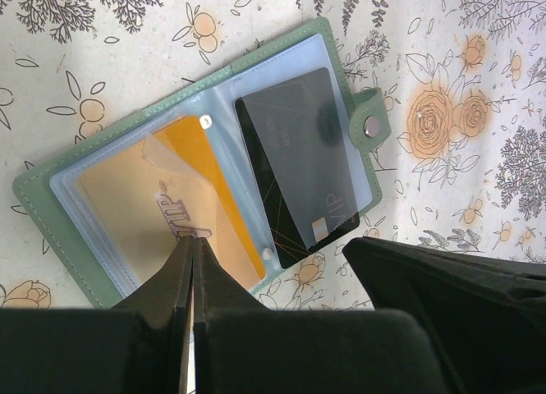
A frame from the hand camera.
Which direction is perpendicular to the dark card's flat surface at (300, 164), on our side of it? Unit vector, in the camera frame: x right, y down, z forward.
x=0.57, y=0.14, z=-0.81
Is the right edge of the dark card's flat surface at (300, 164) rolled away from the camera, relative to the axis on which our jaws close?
yes
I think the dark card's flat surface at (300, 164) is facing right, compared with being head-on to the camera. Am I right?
yes
